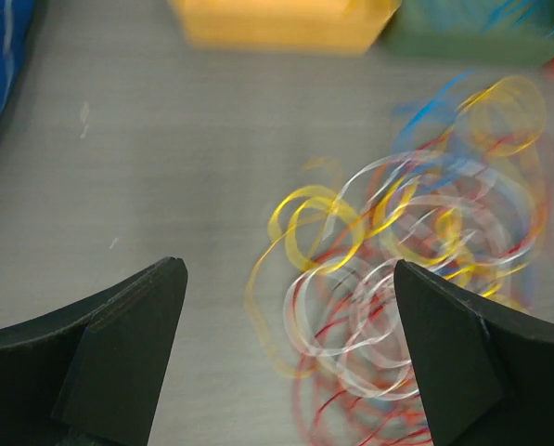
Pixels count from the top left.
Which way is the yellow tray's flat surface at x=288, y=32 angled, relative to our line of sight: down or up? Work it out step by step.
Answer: Normal (right, down, forward): x=0.01, y=1.00, z=-0.02
Result: down
